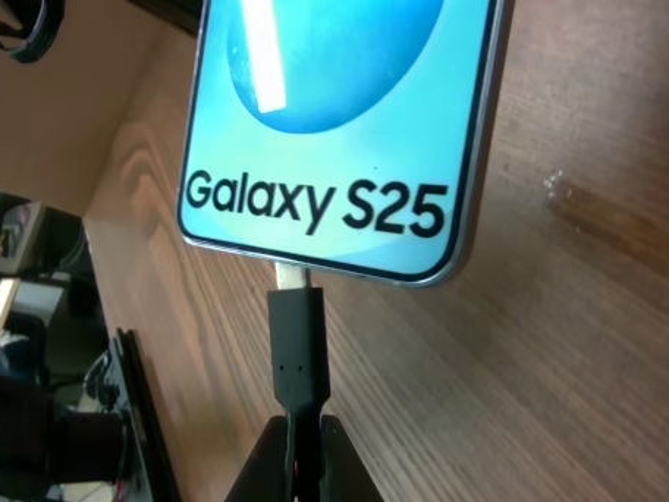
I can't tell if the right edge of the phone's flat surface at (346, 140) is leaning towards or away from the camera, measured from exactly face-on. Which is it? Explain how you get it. Normal (right, down, forward): [-0.51, -0.05, -0.86]
Result: Towards the camera
